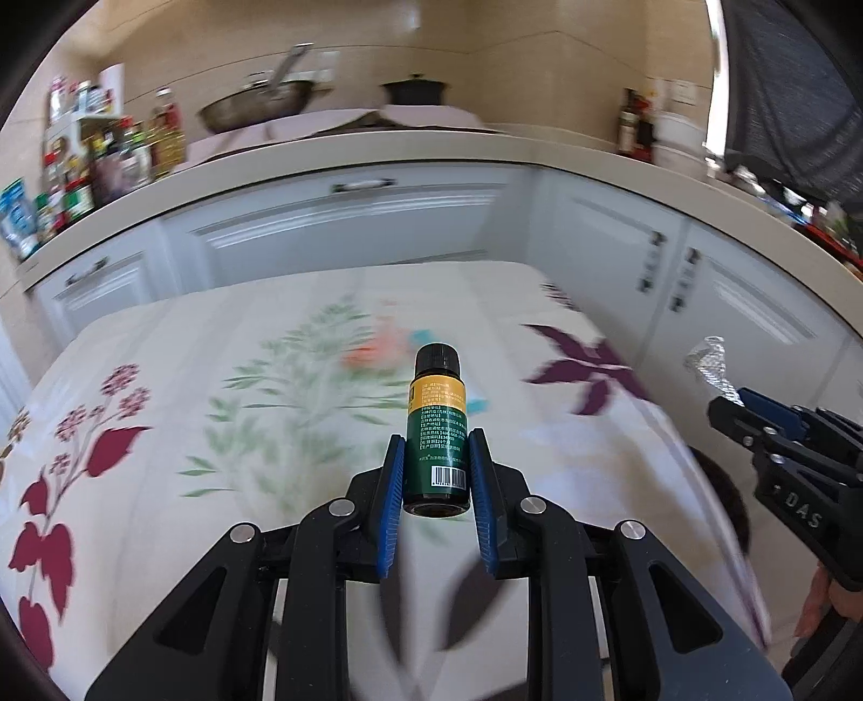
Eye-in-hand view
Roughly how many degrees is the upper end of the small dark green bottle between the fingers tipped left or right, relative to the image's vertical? 0°
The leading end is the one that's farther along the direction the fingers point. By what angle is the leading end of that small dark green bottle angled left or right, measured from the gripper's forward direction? right by 1°
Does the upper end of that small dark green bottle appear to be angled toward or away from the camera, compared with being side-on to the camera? away from the camera
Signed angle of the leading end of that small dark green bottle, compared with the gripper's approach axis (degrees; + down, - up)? -33
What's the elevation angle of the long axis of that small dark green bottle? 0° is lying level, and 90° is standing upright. 9°
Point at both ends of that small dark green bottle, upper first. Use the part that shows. (437, 343) and (436, 517)
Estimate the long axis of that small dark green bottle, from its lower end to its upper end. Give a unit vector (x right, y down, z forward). x=0.01, y=-0.72, z=0.69
